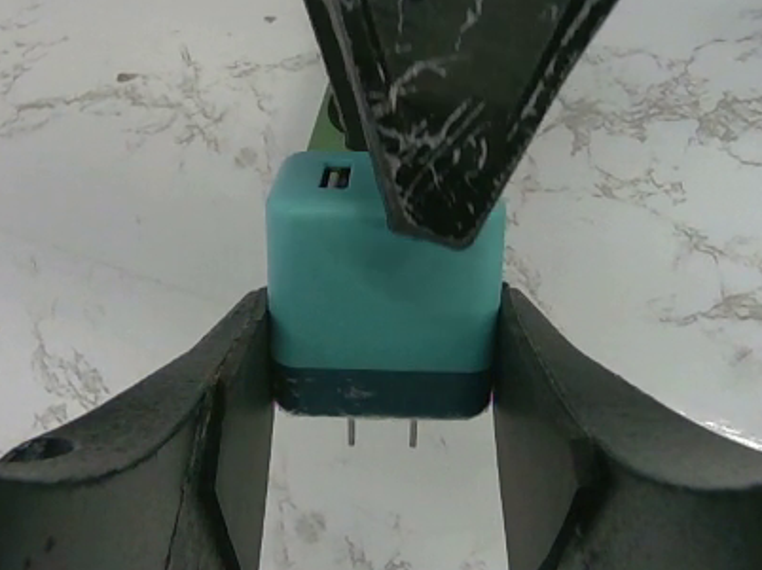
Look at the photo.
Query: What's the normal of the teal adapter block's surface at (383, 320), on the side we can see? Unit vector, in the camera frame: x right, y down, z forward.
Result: [-0.04, 0.43, -0.90]
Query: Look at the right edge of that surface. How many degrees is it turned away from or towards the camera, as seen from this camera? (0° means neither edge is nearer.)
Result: towards by 3°
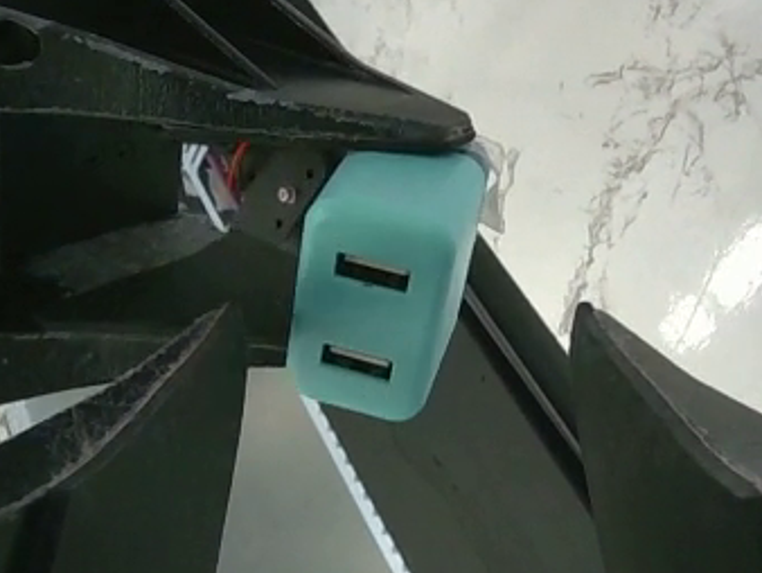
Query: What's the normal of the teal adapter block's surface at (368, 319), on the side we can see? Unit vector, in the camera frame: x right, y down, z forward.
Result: [-0.26, 0.45, -0.86]
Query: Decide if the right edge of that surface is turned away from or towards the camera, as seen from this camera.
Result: towards
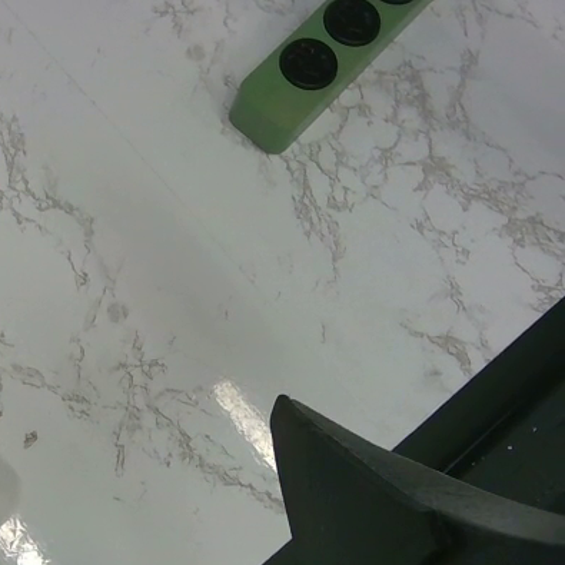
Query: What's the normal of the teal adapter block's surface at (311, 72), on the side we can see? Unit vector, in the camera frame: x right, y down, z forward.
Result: [0.30, -0.28, -0.91]
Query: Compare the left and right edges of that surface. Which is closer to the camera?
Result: left
